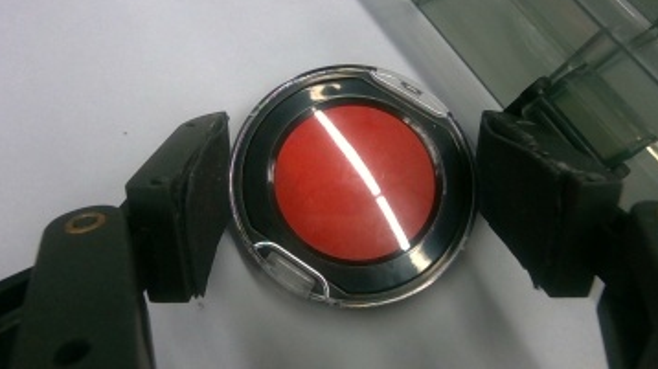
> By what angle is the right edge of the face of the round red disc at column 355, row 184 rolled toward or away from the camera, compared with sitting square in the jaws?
1° away from the camera
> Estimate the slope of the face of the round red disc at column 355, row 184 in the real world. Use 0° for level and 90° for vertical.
3°
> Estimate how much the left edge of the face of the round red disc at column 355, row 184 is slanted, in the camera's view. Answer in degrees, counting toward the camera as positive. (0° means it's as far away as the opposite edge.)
6
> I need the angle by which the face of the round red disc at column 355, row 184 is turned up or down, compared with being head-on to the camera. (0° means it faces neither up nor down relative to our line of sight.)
12° up
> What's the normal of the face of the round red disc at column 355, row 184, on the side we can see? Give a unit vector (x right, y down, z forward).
x=0.04, y=-0.21, z=-0.98
